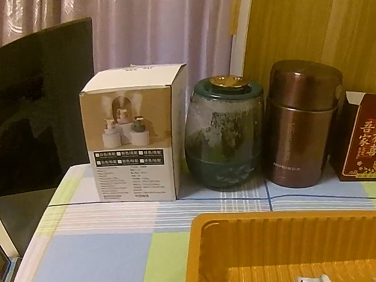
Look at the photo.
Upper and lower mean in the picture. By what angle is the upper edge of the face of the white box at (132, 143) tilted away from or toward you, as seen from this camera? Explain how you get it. Normal (right, down, forward): x=-0.11, y=0.45, z=-0.89
Result: toward by 28°
